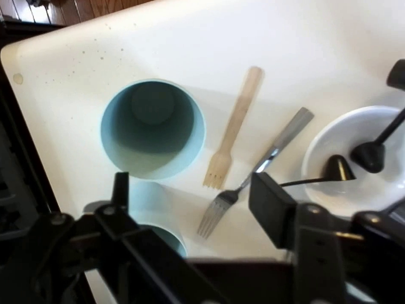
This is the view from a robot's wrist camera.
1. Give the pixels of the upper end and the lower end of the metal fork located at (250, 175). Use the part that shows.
(311, 111) and (196, 232)
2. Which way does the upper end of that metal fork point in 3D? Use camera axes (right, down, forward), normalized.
[0.62, -0.75, -0.22]
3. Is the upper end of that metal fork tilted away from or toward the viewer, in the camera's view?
toward
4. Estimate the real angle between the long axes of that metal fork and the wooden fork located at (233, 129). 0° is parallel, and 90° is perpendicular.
20 degrees
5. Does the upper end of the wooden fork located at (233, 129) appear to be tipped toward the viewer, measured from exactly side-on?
yep
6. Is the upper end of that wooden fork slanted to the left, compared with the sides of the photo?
nope
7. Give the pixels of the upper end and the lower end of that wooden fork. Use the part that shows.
(257, 67) and (210, 188)
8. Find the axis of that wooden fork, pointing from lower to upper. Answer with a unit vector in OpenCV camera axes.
[0.32, -0.90, -0.31]
